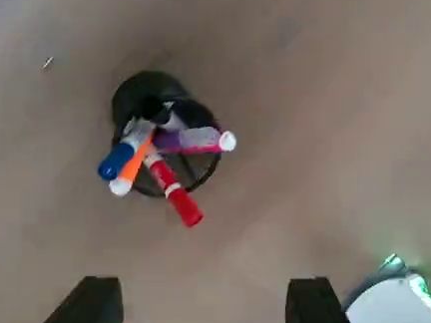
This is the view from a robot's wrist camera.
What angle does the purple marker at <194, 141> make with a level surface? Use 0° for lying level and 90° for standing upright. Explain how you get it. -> Ends: right <235, 140>; left <153, 142>
Axis, left to right (right, down, forward): [0.81, 0.01, -0.59]
Up: [0.28, 0.43, -0.86]
Result: 47 degrees
